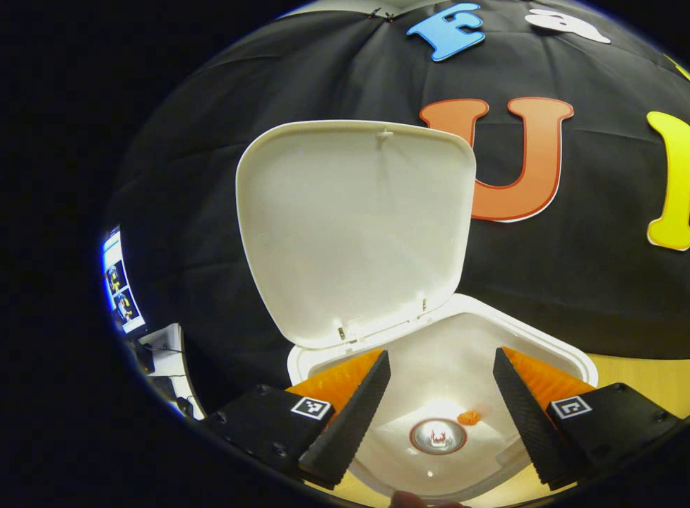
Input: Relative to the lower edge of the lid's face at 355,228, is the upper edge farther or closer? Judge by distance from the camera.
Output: Closer.
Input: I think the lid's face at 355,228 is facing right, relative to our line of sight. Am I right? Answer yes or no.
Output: Yes.
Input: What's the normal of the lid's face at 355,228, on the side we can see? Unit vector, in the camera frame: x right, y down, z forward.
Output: [0.35, 0.33, -0.88]
